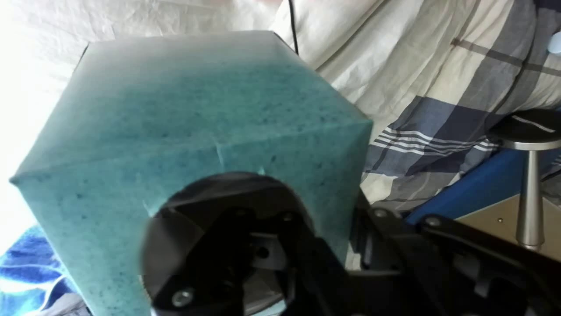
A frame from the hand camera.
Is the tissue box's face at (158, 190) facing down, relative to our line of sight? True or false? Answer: true
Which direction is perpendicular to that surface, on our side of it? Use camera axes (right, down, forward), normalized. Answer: (0.29, 0.56, -0.78)
